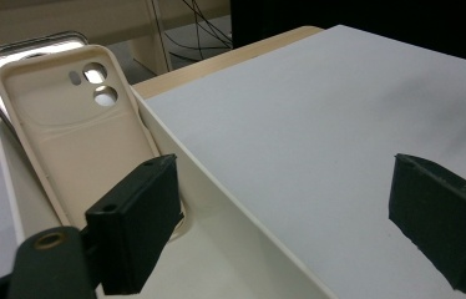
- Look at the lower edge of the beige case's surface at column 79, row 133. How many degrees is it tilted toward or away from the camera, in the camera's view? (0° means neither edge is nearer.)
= 14° toward.
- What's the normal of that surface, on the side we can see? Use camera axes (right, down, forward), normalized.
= (0.28, -0.18, -0.94)
